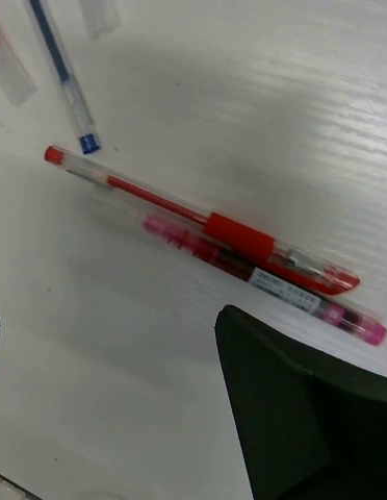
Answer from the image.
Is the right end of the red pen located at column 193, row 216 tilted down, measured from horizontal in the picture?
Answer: Yep.
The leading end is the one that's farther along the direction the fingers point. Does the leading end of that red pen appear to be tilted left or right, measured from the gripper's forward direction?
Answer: Left.
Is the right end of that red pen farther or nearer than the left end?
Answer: Nearer.
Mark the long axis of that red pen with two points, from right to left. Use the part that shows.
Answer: column 354, row 292 and column 47, row 149
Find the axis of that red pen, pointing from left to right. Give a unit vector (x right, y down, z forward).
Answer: [0.89, 0.44, -0.09]
